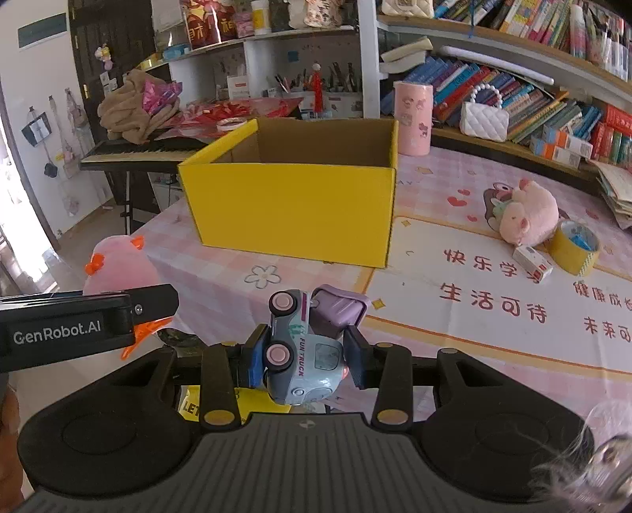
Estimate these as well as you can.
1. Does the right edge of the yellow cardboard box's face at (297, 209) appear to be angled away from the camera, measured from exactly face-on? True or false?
false
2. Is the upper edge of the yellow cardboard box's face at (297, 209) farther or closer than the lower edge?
closer
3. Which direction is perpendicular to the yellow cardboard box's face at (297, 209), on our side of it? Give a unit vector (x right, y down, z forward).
[-0.25, 0.63, -0.74]
